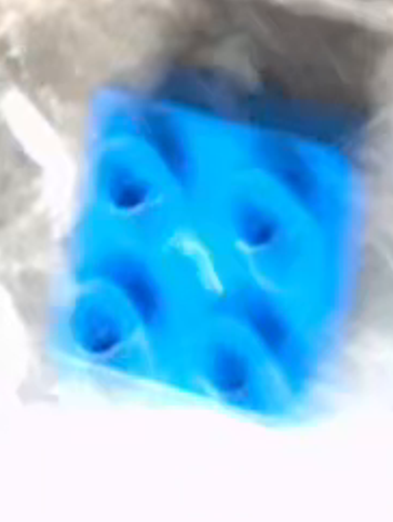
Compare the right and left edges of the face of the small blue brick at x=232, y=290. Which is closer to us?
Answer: right
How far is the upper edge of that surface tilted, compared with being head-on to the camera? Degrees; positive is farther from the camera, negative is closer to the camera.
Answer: -15
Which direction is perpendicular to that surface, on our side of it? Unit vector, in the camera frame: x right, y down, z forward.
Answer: (-0.24, 0.23, -0.94)
